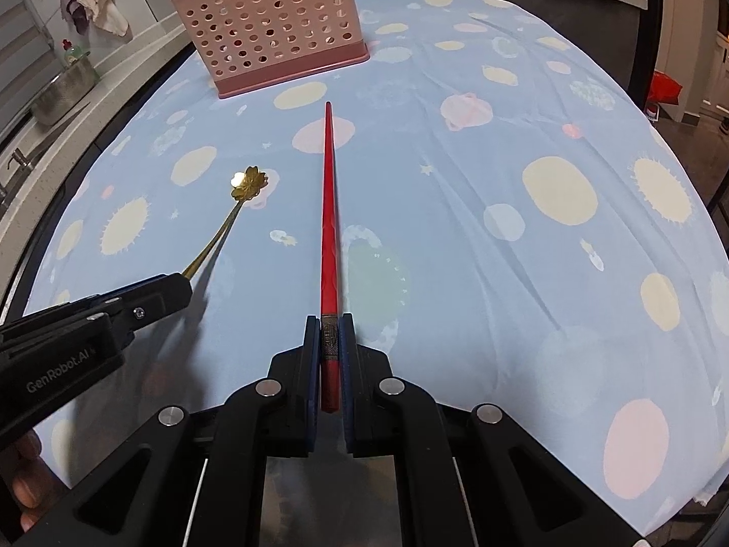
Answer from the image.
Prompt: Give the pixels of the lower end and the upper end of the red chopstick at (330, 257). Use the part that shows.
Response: (331, 413) and (329, 102)

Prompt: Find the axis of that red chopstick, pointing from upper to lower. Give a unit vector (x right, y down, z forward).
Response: (0.08, 0.79, -0.61)

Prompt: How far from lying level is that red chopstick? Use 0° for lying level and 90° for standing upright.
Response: 8 deg

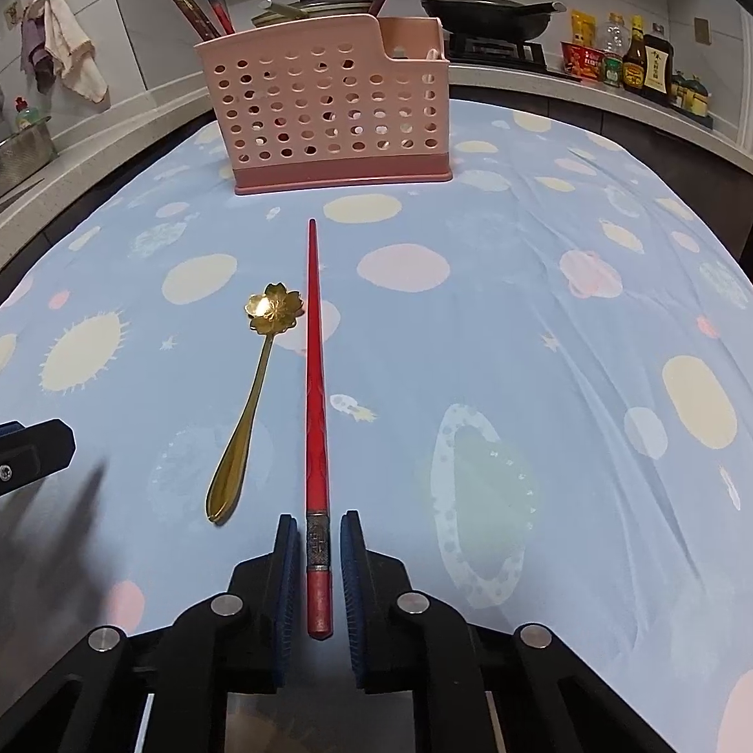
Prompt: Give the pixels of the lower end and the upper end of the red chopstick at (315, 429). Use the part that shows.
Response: (320, 639) and (312, 219)

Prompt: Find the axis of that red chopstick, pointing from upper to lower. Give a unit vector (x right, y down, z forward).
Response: (0.11, 0.74, -0.67)

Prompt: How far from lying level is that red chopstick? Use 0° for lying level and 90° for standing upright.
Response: 1 deg

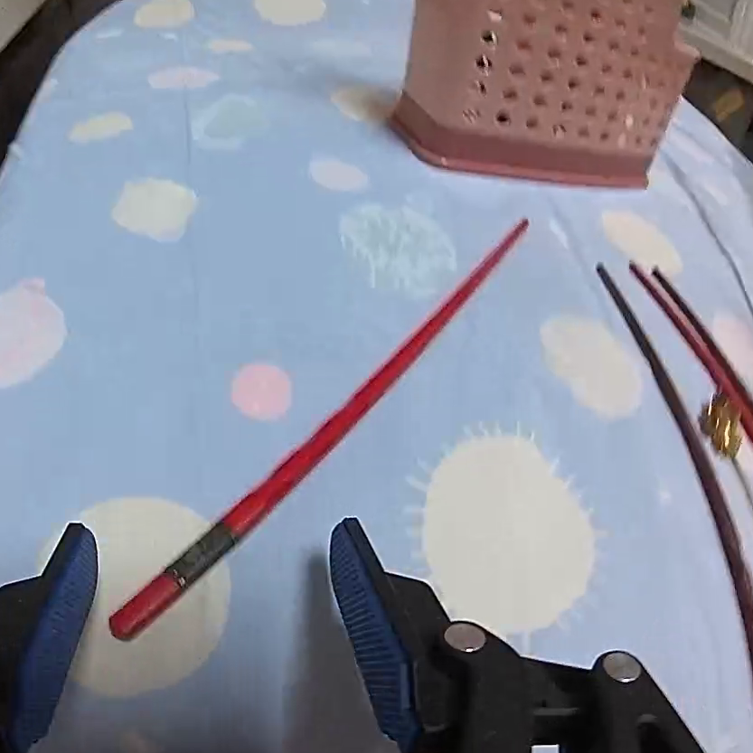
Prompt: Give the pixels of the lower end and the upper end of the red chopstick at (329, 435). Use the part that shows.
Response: (114, 635) and (527, 219)

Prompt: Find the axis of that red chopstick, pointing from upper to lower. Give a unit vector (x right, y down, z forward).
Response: (-0.55, 0.56, -0.62)

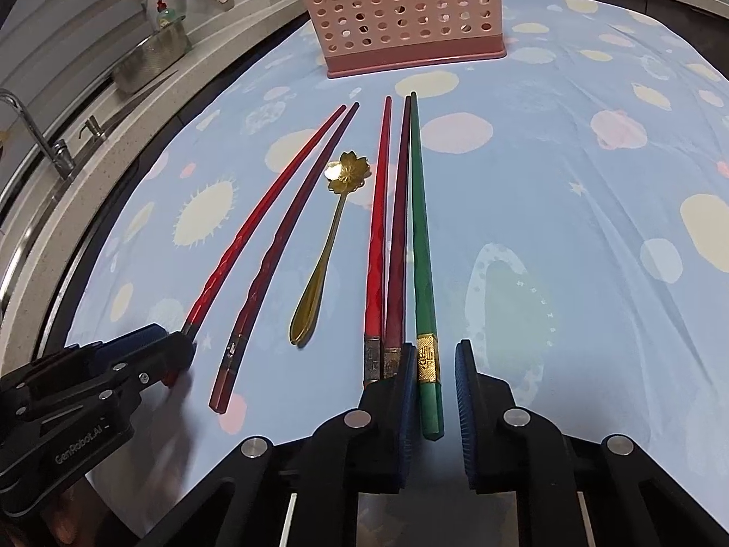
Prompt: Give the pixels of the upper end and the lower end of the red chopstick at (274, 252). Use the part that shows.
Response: (358, 103) and (216, 412)

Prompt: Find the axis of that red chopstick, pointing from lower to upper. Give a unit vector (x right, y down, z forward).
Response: (0.26, -0.84, 0.47)

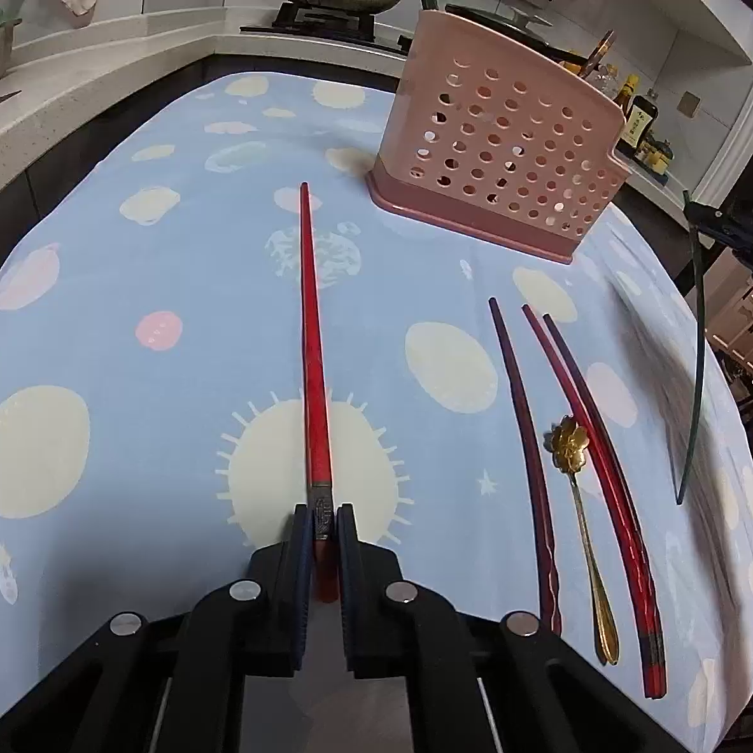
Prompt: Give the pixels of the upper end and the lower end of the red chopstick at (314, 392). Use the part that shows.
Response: (304, 182) and (326, 602)

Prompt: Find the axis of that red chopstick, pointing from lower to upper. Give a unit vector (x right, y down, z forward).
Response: (-0.13, -0.83, 0.55)

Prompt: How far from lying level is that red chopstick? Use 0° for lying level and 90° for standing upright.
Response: 0 deg

